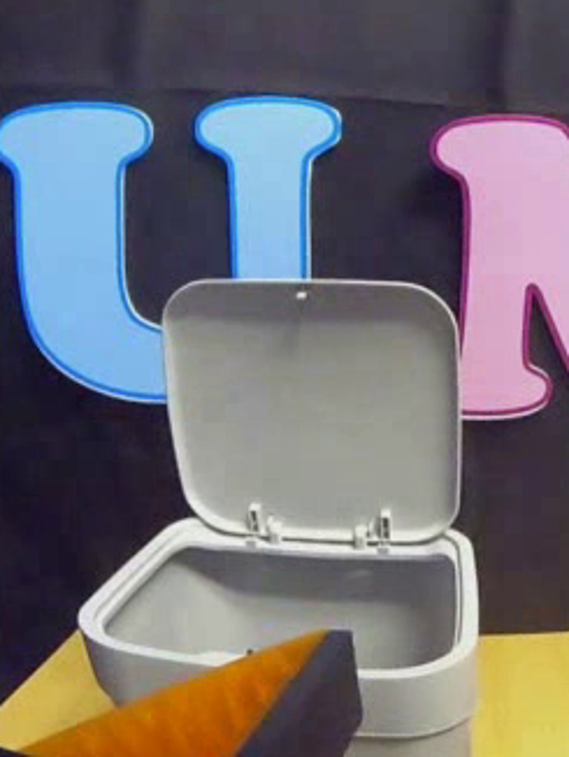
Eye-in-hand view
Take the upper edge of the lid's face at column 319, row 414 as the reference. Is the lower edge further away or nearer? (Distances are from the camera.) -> further away
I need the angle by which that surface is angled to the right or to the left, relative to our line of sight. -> left by 7°
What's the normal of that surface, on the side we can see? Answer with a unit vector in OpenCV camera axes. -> x=-0.16, y=0.27, z=-0.95
